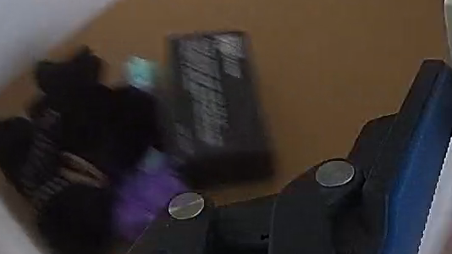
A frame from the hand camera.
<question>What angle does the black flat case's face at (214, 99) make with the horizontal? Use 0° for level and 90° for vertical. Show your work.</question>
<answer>Normal (right, down, forward): (-0.03, -0.59, -0.81)
Up: (-0.10, -0.61, -0.79)
Result: 4°</answer>
